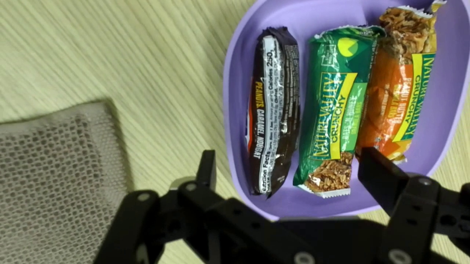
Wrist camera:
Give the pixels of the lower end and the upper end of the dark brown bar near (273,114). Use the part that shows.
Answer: (268,197) and (278,26)
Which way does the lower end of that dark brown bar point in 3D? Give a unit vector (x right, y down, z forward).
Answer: (0.00, 0.91, 0.41)
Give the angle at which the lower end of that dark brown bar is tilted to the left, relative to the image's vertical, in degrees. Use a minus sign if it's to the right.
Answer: 3
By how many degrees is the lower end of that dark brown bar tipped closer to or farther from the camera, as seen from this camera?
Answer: 22° farther from the camera
